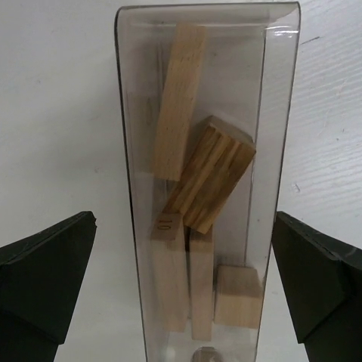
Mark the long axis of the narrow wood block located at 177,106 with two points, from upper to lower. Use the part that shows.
192,24 and 164,179
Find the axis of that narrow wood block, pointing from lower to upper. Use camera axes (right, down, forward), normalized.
[0.19, -0.94, -0.27]
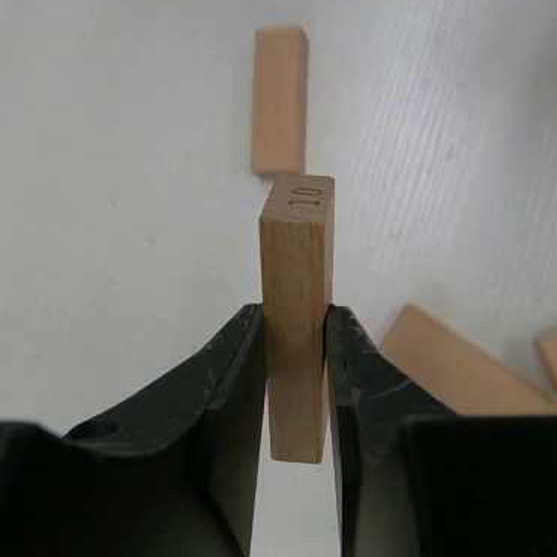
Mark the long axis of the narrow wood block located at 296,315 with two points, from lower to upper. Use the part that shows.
296,461 and 296,175
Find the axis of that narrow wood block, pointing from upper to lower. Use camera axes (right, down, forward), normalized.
[0.02, 0.87, 0.49]
